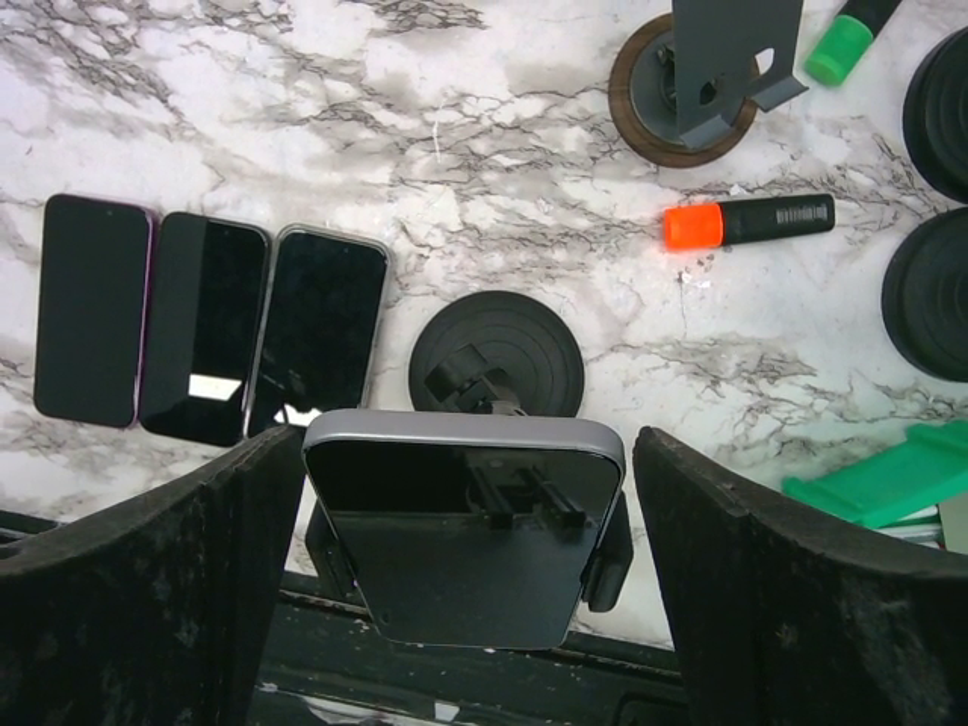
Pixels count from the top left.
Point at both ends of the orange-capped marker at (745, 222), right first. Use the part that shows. (834, 211) and (665, 232)
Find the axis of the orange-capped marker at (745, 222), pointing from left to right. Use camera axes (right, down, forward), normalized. (0.99, -0.14, 0.01)
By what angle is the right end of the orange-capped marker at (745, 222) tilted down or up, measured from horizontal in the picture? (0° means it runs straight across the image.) up by 7°
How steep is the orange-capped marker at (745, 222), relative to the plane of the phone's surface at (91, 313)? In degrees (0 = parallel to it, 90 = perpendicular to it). 4°
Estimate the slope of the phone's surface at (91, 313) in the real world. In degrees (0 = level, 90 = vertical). 2°
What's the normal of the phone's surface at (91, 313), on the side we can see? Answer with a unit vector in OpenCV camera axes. (-0.04, 0.13, -0.99)
